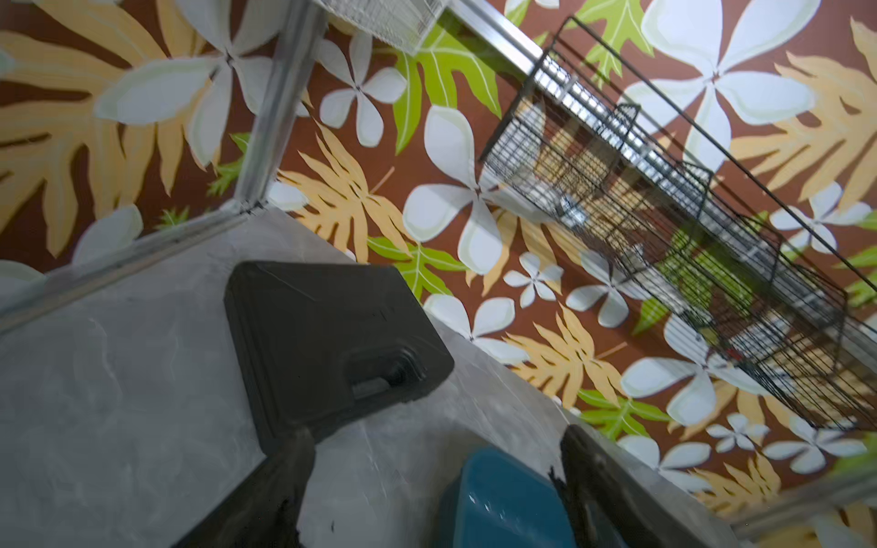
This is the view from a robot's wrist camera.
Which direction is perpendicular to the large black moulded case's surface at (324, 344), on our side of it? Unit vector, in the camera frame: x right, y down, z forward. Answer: x=0.55, y=-0.69, z=-0.47
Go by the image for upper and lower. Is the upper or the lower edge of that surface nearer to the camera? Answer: the lower edge
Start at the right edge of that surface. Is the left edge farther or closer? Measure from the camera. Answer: closer
